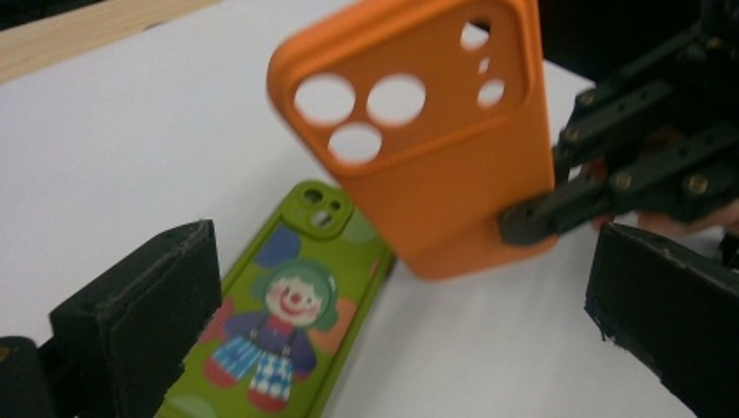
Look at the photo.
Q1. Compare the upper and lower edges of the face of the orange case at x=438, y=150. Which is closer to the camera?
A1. the upper edge

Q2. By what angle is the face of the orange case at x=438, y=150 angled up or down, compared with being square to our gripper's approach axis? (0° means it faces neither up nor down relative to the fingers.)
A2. 35 degrees down

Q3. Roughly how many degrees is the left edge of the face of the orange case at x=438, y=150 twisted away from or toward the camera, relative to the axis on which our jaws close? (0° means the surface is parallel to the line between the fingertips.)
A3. 4 degrees toward the camera

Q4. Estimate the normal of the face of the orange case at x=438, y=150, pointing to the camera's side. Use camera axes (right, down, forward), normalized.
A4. x=0.07, y=0.80, z=-0.60

